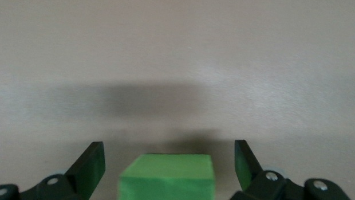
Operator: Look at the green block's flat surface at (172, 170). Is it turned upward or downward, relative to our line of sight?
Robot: Upward
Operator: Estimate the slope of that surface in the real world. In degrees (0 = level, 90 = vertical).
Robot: 89 deg
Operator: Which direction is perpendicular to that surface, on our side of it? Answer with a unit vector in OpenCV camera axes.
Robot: x=0.00, y=-1.00, z=0.02
